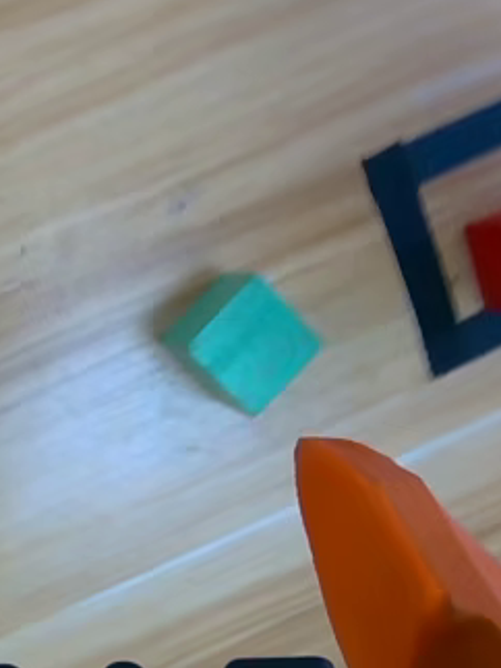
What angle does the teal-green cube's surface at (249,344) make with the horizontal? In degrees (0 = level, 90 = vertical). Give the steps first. Normal (right, down, forward): [0.35, 0.05, -0.93]
Up: [0.36, 0.06, -0.93]
Result: 1°.
